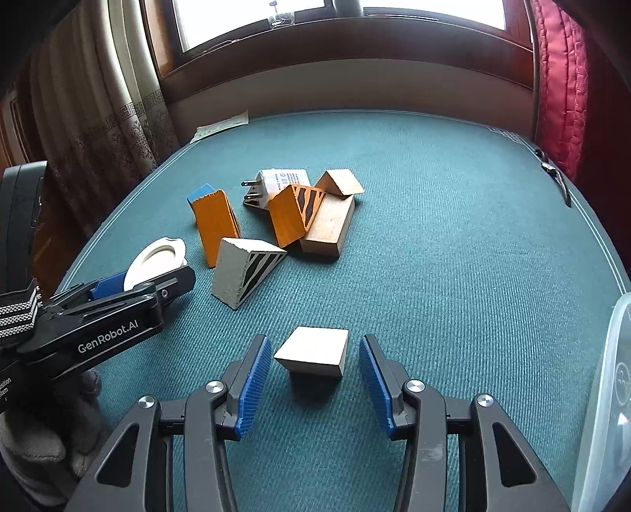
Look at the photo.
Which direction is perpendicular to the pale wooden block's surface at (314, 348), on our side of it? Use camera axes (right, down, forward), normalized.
(-0.02, -0.97, -0.26)
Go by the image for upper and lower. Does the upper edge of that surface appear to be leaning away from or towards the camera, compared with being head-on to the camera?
Away from the camera
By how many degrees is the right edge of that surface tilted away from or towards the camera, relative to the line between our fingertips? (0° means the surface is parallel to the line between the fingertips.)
1 deg towards the camera
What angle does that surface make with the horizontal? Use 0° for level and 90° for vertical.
33 deg
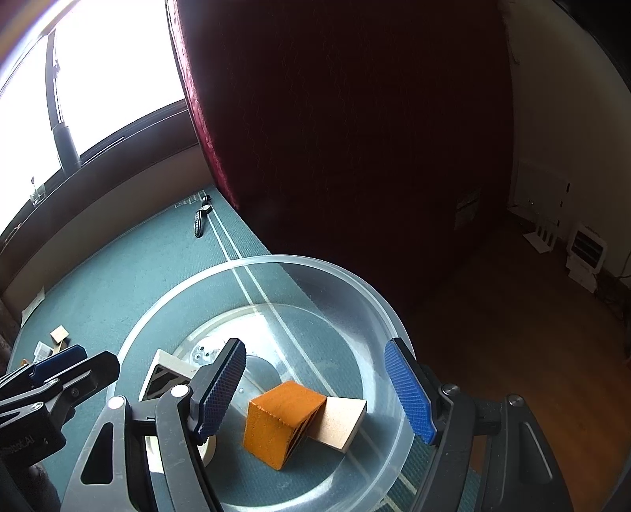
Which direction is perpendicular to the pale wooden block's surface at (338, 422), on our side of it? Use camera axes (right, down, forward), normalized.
(-0.51, -0.74, -0.43)
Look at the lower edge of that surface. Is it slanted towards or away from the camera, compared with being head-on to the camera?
Towards the camera
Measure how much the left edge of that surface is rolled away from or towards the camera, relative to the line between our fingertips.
31 deg away from the camera
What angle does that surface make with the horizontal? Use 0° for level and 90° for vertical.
22 deg
